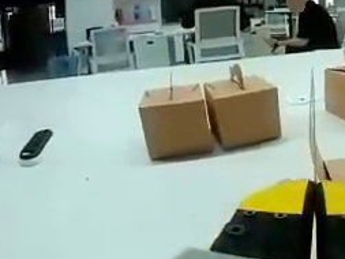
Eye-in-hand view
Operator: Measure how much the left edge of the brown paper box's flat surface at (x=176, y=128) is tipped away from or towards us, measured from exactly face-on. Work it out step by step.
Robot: Normal (right, down, forward): x=-0.01, y=0.37, z=-0.93
Result: 0 degrees
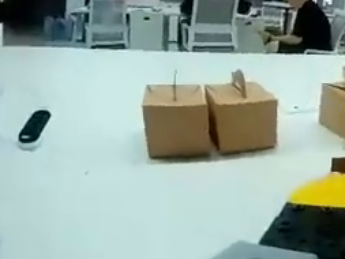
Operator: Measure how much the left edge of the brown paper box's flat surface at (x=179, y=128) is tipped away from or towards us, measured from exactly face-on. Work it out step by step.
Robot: Normal (right, down, forward): x=0.01, y=0.43, z=-0.90
Result: 2 degrees towards us
